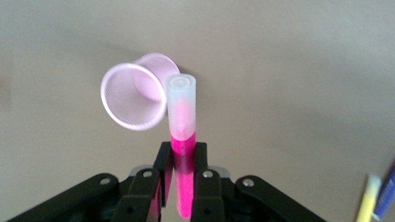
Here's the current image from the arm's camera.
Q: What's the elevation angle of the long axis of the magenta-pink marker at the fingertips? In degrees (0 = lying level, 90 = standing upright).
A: 19 deg.
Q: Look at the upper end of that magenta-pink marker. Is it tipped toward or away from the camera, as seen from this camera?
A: Toward.
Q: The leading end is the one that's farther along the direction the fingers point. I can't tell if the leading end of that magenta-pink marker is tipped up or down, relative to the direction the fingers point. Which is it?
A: Down.
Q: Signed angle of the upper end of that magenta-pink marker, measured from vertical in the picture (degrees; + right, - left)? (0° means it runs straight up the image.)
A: -2
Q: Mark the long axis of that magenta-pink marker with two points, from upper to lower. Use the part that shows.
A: 180,74 and 186,218
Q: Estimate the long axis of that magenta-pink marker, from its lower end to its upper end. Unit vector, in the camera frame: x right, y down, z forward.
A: (0.01, -0.73, -0.68)
